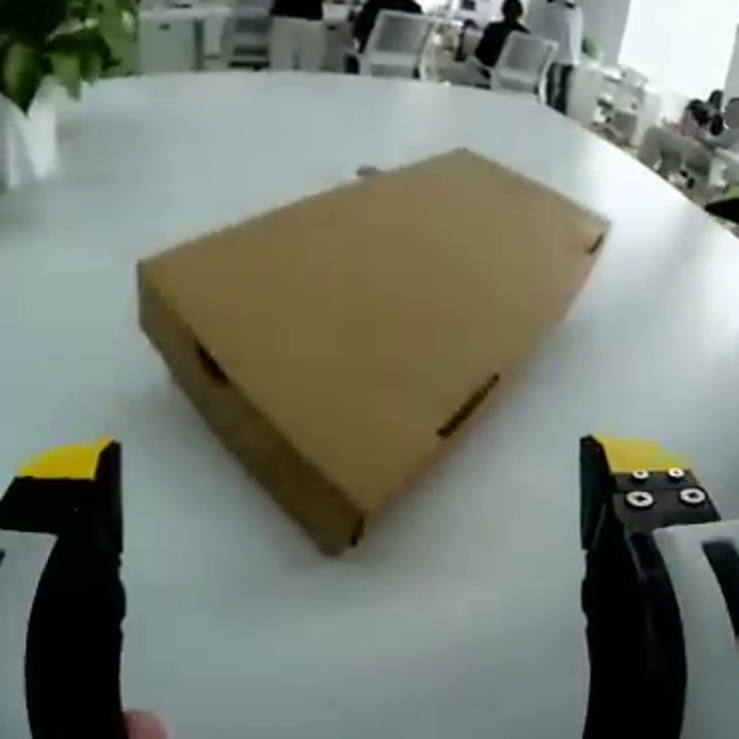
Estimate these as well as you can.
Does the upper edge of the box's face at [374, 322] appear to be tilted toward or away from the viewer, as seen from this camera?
away from the viewer
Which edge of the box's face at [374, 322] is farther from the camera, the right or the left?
the right edge
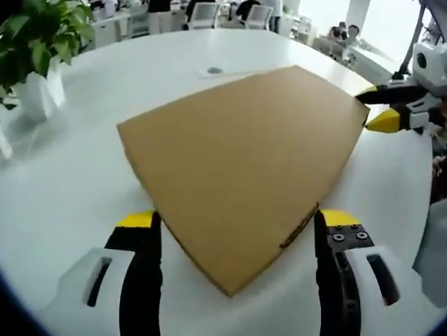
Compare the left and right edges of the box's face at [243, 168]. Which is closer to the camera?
the left edge
